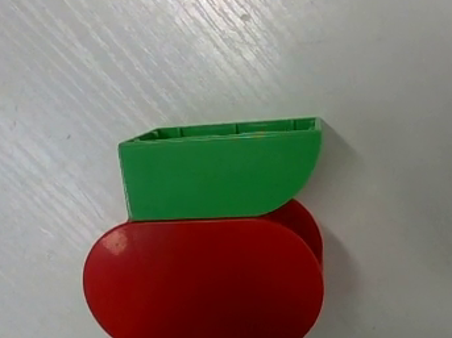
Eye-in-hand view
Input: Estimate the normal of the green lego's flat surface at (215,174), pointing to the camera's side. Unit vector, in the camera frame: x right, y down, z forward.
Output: x=-0.15, y=0.26, z=-0.95
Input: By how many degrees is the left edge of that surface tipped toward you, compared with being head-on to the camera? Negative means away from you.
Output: -10
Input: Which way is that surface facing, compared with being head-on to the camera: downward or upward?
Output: downward
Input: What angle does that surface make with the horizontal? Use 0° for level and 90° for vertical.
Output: 4 degrees
